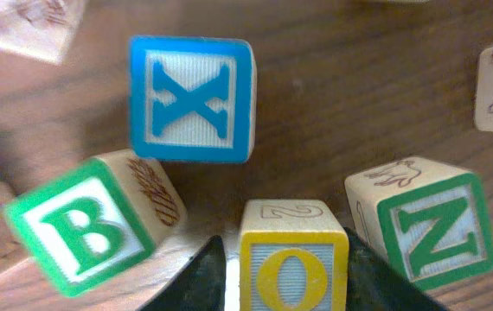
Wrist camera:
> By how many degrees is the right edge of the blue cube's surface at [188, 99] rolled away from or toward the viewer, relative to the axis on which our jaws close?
2 deg away
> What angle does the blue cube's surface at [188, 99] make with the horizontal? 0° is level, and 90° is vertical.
0 deg
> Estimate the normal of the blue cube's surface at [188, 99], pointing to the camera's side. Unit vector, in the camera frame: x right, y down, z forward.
x=-0.07, y=0.12, z=-0.99
